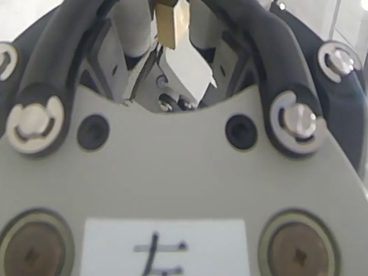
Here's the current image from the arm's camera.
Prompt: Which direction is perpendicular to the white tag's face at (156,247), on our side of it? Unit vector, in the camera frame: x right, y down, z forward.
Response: (0.02, -0.34, -0.94)

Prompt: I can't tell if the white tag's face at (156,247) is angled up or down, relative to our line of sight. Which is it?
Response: up

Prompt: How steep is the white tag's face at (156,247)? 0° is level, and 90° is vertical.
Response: 81 degrees

